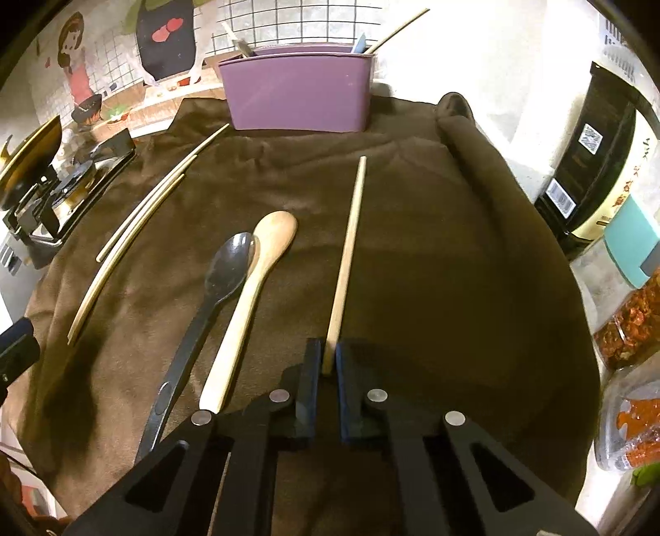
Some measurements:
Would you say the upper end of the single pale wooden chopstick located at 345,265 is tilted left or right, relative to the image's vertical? Right
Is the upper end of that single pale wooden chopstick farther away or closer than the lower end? Farther away
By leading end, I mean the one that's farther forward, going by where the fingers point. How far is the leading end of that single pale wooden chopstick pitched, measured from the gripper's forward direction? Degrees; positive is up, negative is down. 41
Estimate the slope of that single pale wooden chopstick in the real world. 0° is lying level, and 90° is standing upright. 1 degree
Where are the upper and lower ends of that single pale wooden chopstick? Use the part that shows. 363,155 and 325,375
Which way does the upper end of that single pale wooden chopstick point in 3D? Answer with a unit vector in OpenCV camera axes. [0.17, -0.79, 0.59]
